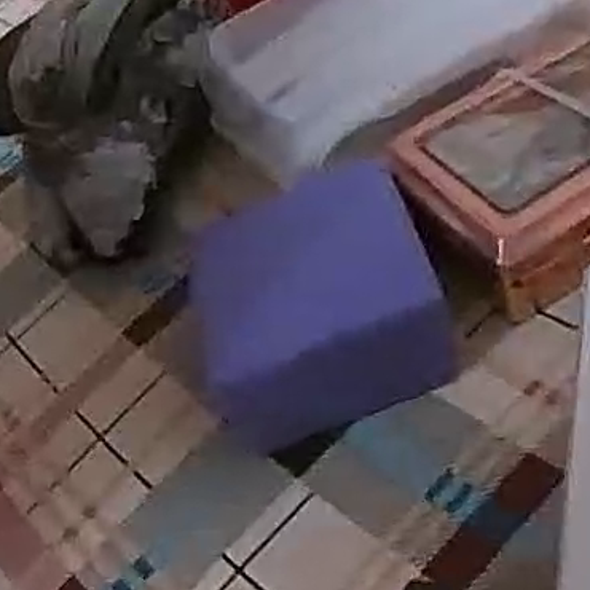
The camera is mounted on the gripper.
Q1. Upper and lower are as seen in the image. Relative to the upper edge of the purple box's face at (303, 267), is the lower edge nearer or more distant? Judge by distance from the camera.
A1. nearer

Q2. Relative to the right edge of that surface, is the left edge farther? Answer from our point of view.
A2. yes

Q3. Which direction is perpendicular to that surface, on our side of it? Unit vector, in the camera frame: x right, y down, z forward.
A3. (-0.30, -0.64, -0.71)

